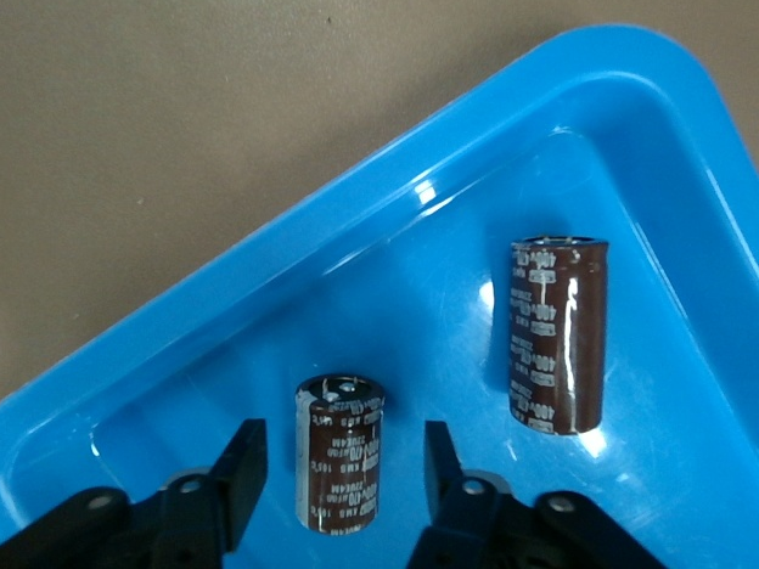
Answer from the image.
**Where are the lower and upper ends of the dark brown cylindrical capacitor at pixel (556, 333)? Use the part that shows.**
(553, 433) and (559, 237)

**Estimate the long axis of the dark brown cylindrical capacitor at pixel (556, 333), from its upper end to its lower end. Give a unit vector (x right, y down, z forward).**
x=0.05, y=0.97, z=0.22

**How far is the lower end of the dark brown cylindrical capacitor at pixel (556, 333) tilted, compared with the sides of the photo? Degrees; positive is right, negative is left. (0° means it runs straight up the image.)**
-2

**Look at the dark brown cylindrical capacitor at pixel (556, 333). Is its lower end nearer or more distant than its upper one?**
more distant

